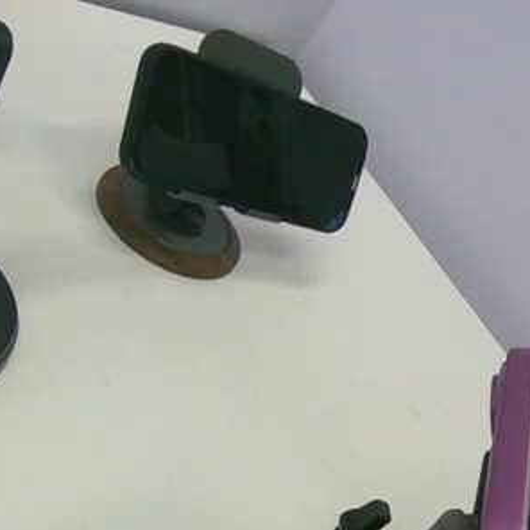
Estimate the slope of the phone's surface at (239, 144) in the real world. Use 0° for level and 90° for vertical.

59 deg

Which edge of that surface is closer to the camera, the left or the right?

The left edge

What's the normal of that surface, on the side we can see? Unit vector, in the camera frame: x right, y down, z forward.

(0.47, 0.28, -0.84)

